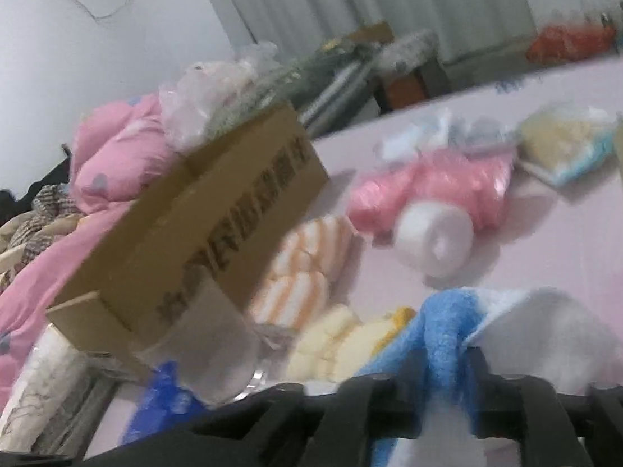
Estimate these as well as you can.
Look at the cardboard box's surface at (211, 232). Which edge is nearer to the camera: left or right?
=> The left edge.
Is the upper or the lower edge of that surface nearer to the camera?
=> The lower edge.
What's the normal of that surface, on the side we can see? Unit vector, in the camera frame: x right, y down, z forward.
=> x=0.78, y=-0.14, z=-0.61
